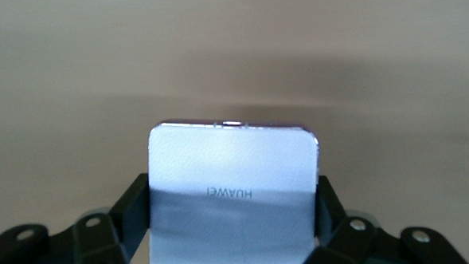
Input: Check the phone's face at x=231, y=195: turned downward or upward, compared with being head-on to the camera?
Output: Down.
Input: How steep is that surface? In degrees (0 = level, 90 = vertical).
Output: 9 degrees.
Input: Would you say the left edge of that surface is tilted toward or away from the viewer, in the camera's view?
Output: Away.
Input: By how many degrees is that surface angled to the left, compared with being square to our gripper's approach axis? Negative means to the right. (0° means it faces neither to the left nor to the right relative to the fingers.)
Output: 4
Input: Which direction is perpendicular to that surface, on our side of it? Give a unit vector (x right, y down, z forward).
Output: [-0.14, 0.19, -0.97]
